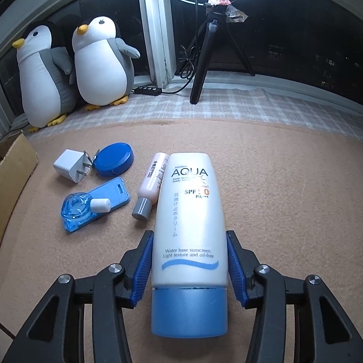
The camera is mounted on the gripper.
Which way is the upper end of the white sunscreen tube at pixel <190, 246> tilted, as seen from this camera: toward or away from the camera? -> Away from the camera
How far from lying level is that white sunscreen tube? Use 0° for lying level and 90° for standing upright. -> 2°
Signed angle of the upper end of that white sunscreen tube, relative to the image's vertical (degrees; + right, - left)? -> 1
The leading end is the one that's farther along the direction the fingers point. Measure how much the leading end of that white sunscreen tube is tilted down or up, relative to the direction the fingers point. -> Up by 40°
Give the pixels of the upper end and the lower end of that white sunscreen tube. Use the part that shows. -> <191, 152> and <188, 338>
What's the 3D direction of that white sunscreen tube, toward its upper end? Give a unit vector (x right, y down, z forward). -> (0.04, -0.79, 0.61)
